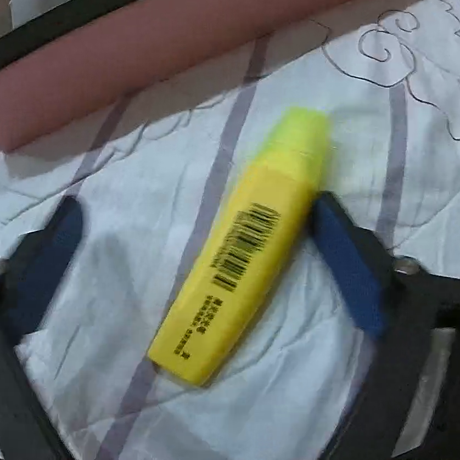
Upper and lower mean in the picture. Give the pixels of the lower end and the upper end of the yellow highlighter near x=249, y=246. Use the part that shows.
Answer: x=173, y=374 and x=311, y=109
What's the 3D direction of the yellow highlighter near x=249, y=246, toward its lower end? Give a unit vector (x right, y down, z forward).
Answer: (-0.45, 0.88, -0.12)
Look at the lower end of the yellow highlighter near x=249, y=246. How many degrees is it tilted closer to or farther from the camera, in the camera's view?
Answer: Closer by 7 degrees.
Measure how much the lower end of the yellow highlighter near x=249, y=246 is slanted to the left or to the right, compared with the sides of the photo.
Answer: Left by 28 degrees.
